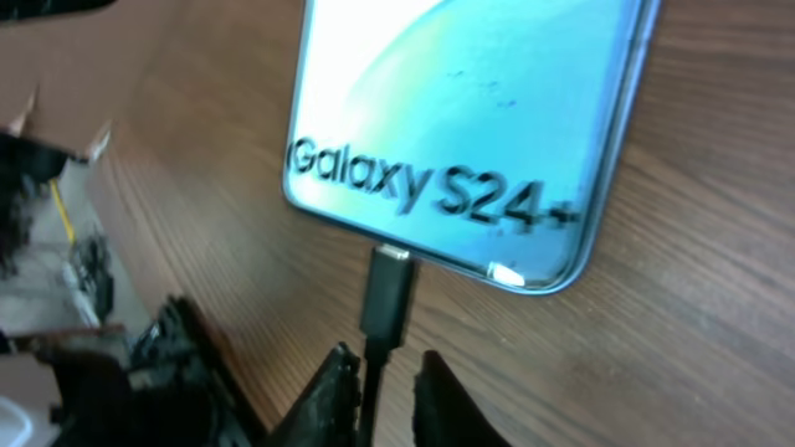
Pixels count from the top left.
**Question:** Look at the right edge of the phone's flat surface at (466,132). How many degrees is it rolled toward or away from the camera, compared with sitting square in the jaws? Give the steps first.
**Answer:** Normal (right, down, forward): (-0.56, 0.01, -0.83)
Line between the fingertips: (1.00, 0.01, 0.00)
Result: 34° toward the camera

